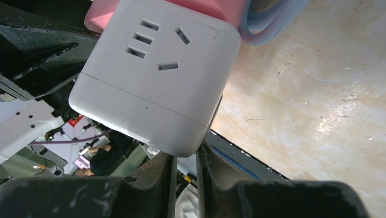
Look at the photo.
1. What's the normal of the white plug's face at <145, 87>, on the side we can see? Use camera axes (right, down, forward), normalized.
x=0.02, y=-0.16, z=-0.99
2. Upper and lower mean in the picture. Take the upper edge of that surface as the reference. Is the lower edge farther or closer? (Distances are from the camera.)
Closer
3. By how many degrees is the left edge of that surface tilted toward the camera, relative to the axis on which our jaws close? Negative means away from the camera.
0
